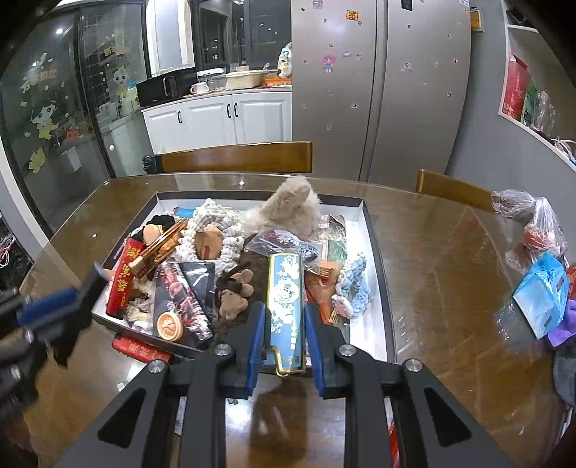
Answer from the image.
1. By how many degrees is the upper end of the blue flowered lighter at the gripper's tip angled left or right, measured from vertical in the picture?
2 degrees left
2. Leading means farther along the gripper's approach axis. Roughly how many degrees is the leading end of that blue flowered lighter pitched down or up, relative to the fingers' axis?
37 degrees up
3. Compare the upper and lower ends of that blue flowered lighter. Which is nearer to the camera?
The lower end
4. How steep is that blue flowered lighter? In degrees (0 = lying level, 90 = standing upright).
4 degrees
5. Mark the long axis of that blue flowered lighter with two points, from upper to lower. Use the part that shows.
(284, 252) and (289, 374)
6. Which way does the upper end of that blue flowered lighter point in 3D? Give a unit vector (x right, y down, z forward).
(-0.04, -0.74, 0.67)
